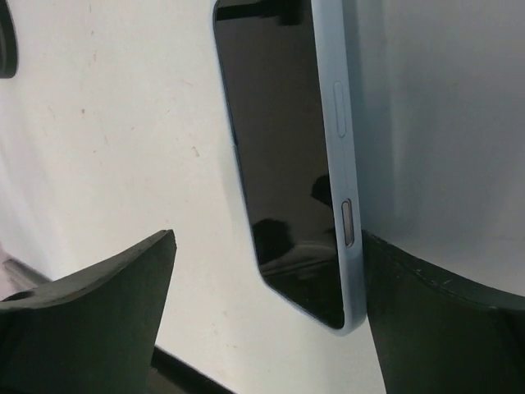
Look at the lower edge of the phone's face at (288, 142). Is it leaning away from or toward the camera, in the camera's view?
Away

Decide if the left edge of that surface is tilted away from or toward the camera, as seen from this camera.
Away

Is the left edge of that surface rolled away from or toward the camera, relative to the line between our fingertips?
Away

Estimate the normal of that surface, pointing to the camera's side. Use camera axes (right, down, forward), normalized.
(-0.76, 0.28, -0.59)

